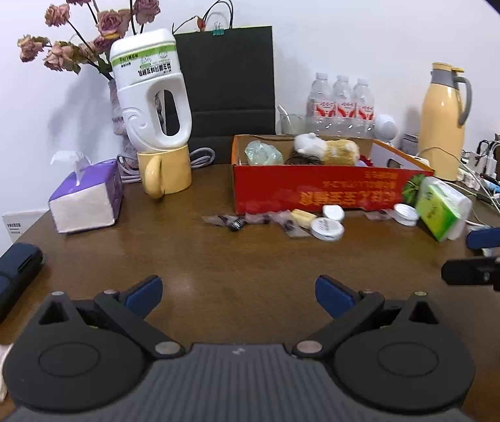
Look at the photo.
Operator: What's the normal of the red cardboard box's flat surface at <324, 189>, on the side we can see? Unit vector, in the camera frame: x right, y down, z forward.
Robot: (0.03, 0.50, -0.87)
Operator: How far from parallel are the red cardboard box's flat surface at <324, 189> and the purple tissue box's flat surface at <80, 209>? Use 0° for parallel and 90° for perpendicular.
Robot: 20 degrees
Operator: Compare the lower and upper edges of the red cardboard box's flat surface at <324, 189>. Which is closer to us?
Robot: upper
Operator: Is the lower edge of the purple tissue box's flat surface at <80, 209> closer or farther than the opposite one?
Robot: farther
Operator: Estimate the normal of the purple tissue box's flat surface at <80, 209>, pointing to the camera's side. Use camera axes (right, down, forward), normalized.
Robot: (0.37, 0.44, -0.82)
